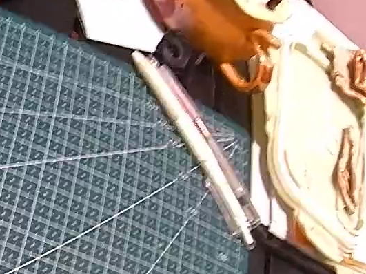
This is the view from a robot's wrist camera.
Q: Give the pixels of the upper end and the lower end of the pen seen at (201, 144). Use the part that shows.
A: (137, 49) and (255, 245)
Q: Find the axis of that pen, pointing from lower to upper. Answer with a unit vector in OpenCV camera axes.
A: [-0.56, -0.83, -0.01]
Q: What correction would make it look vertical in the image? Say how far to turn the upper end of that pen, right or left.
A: turn it 31° right
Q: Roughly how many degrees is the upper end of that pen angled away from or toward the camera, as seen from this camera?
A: 2° toward
